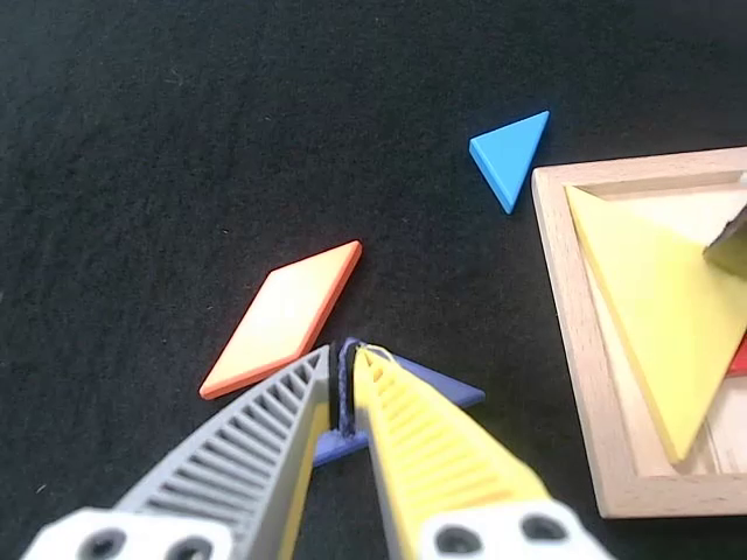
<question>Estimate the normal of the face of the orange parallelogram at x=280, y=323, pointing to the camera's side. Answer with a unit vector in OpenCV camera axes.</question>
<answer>[-0.18, -0.44, -0.88]</answer>
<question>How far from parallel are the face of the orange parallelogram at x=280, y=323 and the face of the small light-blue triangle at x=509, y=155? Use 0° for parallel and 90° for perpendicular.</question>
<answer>6°</answer>
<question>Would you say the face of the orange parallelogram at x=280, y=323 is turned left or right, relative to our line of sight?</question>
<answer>left</answer>
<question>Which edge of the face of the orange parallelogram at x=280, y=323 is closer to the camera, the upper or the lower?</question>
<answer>lower</answer>
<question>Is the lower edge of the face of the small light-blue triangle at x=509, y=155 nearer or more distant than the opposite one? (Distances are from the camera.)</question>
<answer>nearer</answer>
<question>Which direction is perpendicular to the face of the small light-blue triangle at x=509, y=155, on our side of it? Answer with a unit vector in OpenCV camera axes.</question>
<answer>[-0.08, -0.43, -0.90]</answer>
